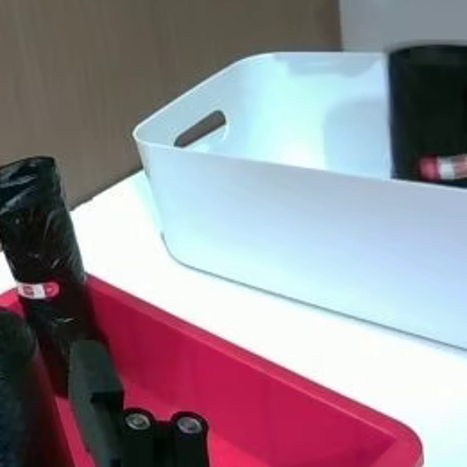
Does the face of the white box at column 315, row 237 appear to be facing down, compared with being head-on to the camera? yes
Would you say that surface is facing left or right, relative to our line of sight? left
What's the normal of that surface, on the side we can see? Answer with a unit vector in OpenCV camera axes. (-0.54, 0.54, -0.65)
